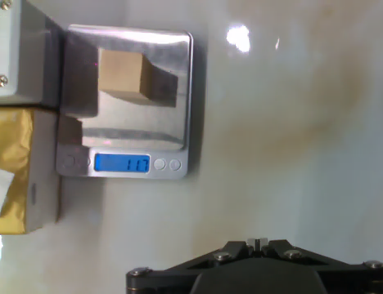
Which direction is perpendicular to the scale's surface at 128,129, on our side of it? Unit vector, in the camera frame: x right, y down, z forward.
x=-0.11, y=-0.04, z=-0.99
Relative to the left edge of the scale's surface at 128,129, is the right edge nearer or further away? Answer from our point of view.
Nearer.
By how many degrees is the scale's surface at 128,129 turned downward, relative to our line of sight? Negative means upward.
-5
